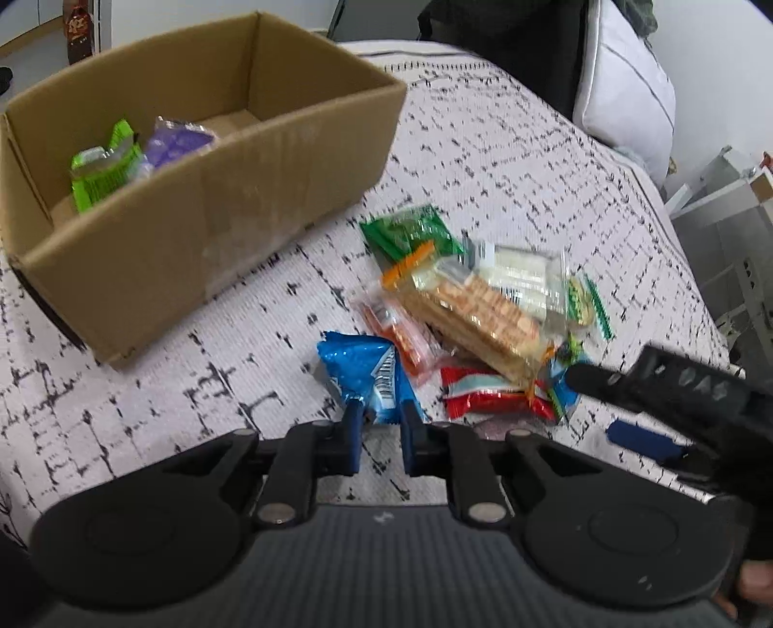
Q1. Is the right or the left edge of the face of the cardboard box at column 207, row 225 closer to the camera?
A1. left

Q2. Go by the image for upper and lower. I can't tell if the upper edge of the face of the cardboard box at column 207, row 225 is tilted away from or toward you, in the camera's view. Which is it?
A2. toward

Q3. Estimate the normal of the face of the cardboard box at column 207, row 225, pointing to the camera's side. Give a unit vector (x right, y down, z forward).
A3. x=0.73, y=0.66, z=-0.16

